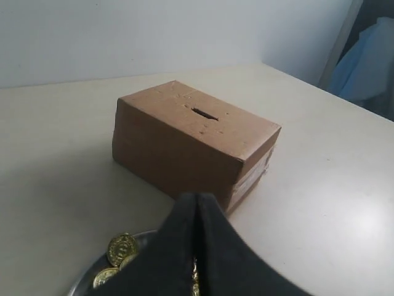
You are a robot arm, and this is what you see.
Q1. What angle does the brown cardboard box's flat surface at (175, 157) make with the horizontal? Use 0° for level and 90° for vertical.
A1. 90°

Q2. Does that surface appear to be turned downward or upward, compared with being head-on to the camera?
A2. down

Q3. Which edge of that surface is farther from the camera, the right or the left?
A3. left

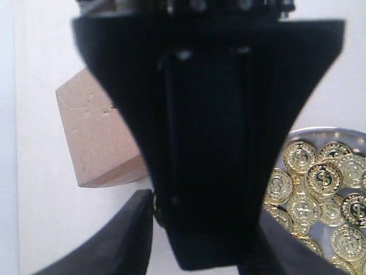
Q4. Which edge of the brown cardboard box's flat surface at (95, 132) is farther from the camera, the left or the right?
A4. left

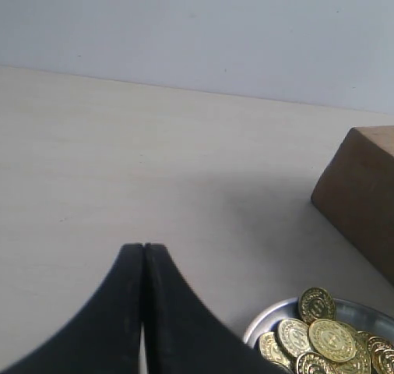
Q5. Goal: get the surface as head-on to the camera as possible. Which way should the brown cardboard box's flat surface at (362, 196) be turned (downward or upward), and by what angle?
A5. turn it up by 9°

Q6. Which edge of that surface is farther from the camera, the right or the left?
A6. left

